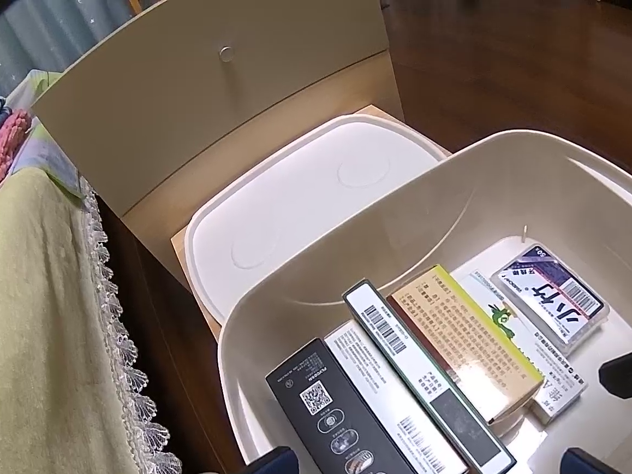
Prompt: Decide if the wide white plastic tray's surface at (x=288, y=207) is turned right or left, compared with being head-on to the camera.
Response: Left

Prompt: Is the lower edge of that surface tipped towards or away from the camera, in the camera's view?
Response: Towards the camera

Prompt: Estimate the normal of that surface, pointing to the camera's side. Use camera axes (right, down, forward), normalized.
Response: (-0.33, -0.61, -0.72)

